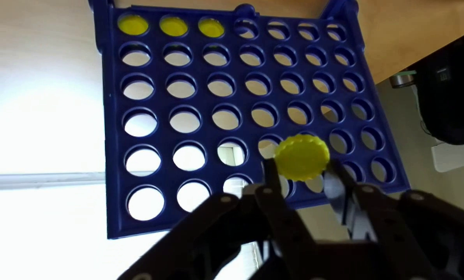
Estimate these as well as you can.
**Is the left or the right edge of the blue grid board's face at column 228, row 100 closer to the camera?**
the left edge

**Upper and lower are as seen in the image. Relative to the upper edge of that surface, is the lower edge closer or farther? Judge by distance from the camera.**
closer

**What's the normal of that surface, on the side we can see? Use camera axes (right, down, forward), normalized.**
[0.18, -0.35, -0.92]

